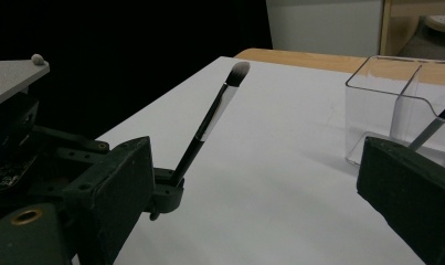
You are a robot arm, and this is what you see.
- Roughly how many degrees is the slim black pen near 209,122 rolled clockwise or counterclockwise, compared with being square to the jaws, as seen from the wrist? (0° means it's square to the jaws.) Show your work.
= Ends: lower 171,184; upper 246,61
Axis, upper to lower (right, down, forward): (-0.46, 0.69, 0.56)
Fingers: (0.04, -0.31, 0.95)
Result: CW by 30°
